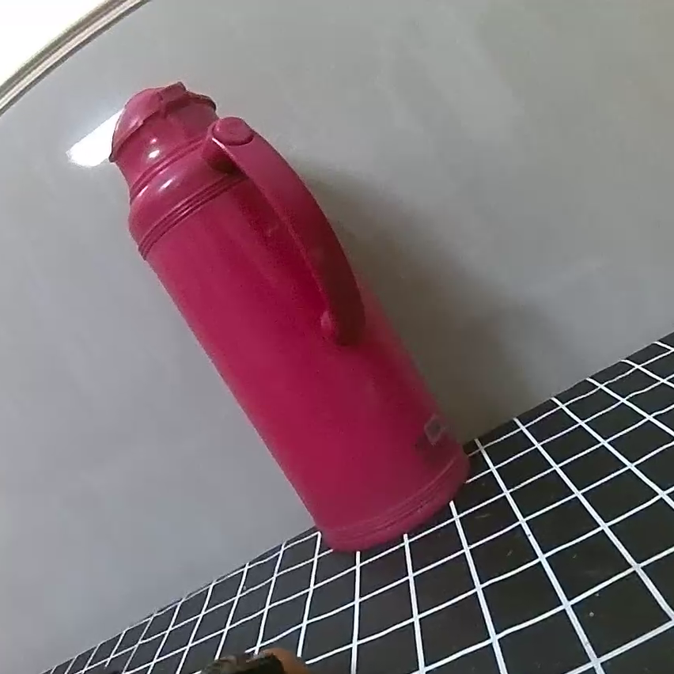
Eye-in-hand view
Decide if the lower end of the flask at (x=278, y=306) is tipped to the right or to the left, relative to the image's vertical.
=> right
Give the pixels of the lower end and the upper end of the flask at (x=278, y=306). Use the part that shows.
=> (x=405, y=534) and (x=144, y=89)
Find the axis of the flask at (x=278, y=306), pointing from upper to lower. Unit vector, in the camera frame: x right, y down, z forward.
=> [0.47, 0.87, 0.11]
